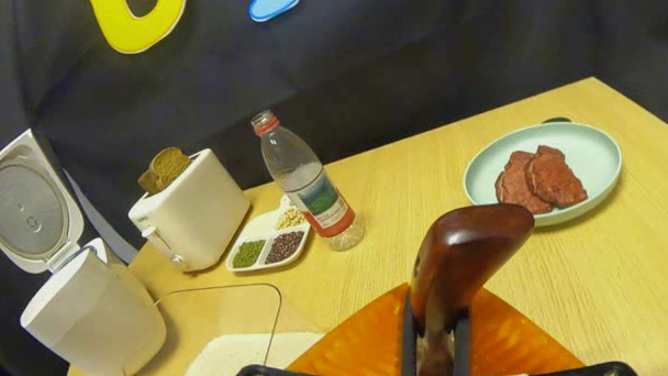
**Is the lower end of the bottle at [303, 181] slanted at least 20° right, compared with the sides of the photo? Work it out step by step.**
Ends: lower [351, 246]; upper [260, 112]
Result: yes

